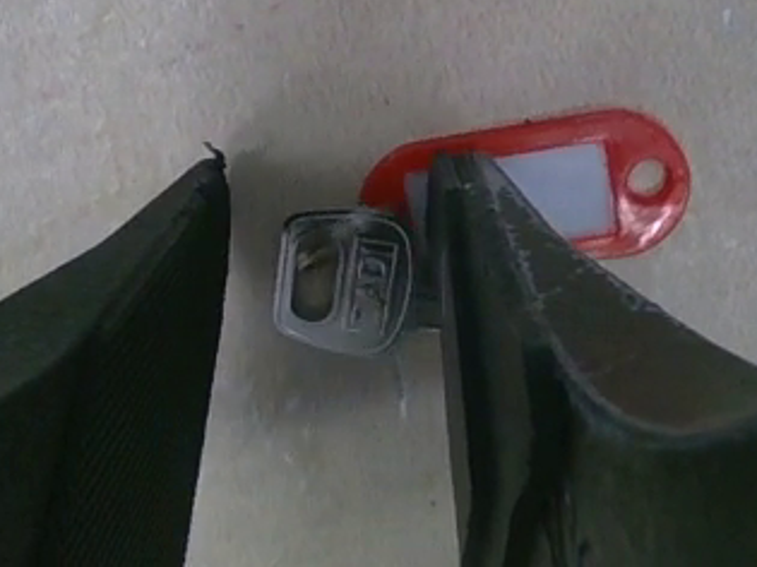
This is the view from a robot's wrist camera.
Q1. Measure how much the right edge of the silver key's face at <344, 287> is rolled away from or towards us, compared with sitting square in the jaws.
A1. 1 deg towards

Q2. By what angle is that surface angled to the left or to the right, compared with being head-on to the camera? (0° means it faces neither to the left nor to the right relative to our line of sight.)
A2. 4 deg left

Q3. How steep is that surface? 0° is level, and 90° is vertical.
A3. 2 deg

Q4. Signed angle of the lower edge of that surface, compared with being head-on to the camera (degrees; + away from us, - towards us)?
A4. 24

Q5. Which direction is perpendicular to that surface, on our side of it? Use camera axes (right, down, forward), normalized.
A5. [-0.03, 0.40, -0.92]

